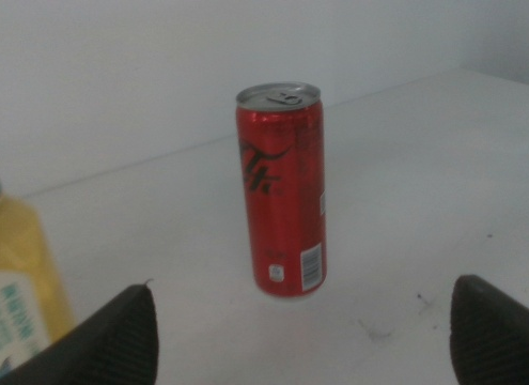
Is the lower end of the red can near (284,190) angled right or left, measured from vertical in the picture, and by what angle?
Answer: right by 4 deg
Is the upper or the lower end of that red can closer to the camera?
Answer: upper
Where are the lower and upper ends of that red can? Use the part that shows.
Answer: (292,296) and (276,83)
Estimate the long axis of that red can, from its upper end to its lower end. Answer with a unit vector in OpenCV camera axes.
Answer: x=0.08, y=0.86, z=0.51
